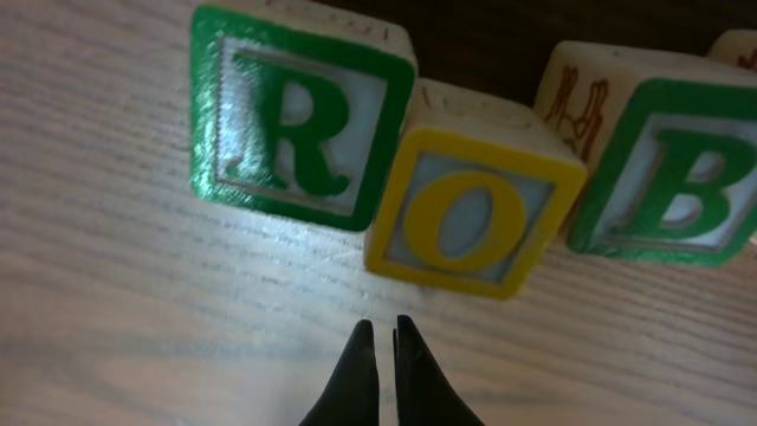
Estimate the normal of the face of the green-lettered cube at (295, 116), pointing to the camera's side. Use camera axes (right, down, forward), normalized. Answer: (-0.02, 0.55, -0.84)
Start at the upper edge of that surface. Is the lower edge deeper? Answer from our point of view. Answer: yes
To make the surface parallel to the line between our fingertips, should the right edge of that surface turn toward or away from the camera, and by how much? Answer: turn it 1° away from the camera
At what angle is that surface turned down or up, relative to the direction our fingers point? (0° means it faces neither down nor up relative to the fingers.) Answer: 8° down
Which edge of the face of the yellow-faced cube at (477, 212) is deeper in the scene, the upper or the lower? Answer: lower
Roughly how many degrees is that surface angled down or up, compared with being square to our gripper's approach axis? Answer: 6° down
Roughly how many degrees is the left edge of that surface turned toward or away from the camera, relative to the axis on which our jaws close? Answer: 2° away
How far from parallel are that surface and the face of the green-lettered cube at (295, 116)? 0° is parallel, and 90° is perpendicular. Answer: 2°
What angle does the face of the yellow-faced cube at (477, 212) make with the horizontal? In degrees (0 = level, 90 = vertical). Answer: 1°
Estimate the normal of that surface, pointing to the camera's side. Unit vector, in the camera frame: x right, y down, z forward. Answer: (-0.03, 0.52, -0.86)
